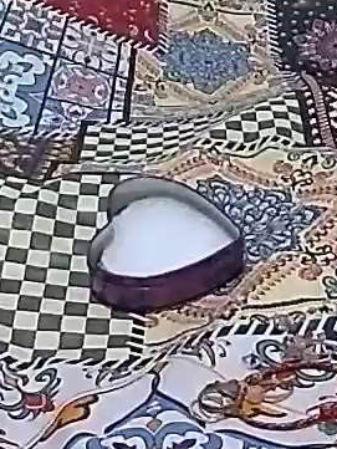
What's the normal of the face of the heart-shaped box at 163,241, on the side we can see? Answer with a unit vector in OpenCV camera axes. (-0.08, -0.73, -0.68)
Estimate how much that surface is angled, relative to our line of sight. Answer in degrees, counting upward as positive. 46
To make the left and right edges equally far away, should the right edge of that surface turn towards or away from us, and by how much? Turn it away from us by 7 deg
